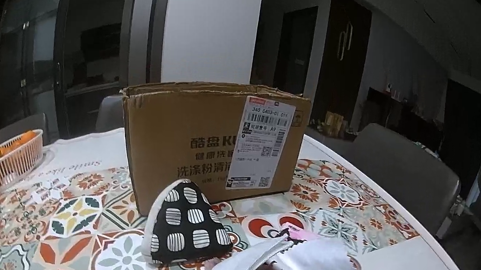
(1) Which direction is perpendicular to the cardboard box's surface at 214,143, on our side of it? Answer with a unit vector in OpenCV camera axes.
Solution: (0.44, 0.32, -0.84)
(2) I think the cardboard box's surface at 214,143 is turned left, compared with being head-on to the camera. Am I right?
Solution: nope
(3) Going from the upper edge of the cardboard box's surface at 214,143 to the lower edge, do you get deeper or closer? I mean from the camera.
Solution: deeper
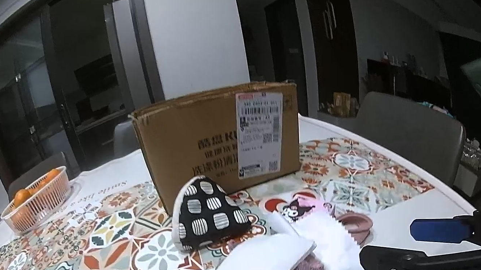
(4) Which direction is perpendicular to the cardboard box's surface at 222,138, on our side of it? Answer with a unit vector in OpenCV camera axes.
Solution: (0.44, 0.21, -0.88)
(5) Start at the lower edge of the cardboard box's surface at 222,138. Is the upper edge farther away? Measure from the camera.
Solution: nope
